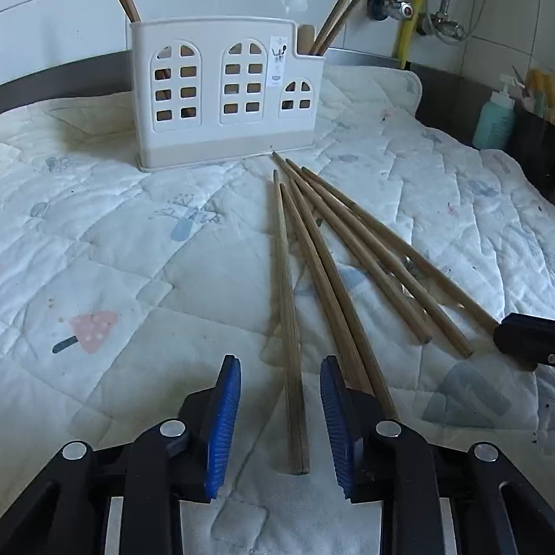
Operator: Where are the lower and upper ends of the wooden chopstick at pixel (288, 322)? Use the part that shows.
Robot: (300, 474) and (275, 169)
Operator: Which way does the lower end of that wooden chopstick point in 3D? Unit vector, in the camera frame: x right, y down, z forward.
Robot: [0.04, 0.69, -0.72]
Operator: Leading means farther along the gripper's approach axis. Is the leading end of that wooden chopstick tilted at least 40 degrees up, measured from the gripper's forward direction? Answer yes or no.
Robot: no
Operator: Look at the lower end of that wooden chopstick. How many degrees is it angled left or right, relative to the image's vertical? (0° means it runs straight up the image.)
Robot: 5 degrees right
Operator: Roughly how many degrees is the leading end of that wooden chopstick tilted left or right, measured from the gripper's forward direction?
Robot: 3 degrees left
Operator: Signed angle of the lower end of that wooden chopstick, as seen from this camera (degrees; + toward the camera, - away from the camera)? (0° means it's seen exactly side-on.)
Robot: 49
